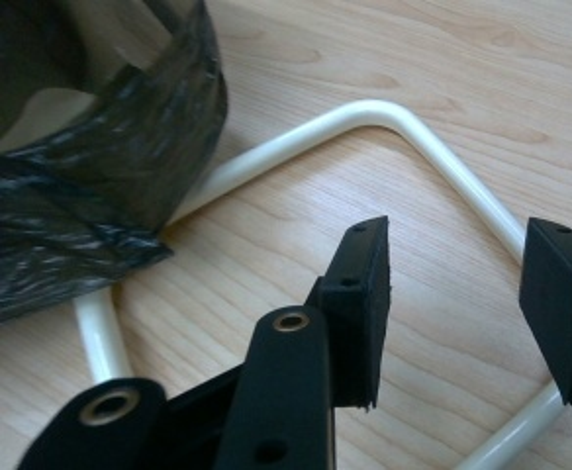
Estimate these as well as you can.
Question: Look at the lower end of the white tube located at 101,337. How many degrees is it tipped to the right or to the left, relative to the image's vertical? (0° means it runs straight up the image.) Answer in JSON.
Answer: {"direction": "right", "degrees": 16}

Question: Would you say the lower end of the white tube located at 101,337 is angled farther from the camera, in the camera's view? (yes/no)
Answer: no

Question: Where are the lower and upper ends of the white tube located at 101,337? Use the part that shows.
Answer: 114,381 and 88,293

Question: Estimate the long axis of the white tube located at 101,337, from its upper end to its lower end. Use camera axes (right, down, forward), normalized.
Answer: x=0.39, y=0.78, z=-0.49

